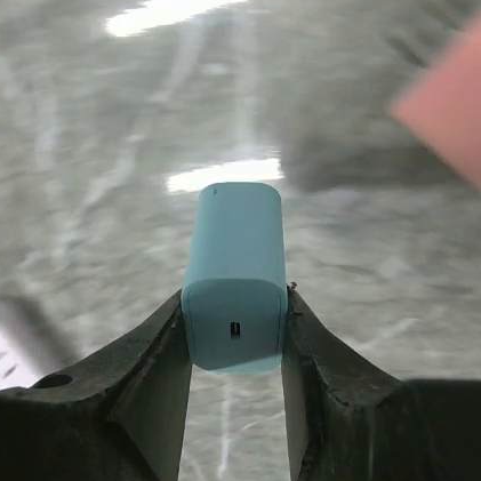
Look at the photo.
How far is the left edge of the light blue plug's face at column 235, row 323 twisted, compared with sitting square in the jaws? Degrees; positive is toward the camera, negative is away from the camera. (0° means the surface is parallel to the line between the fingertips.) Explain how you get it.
Normal (right, down, forward): x=-0.02, y=0.53, z=-0.85
Line between the fingertips: x=1.00, y=0.00, z=-0.04
Result: 1
